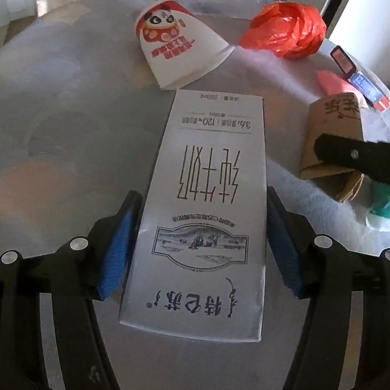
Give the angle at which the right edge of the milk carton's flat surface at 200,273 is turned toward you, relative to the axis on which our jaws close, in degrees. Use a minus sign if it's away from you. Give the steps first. Normal (right, down, forward): (-0.02, -0.53, -0.85)
Line between the fingertips: (1.00, 0.01, -0.02)
Result: 1
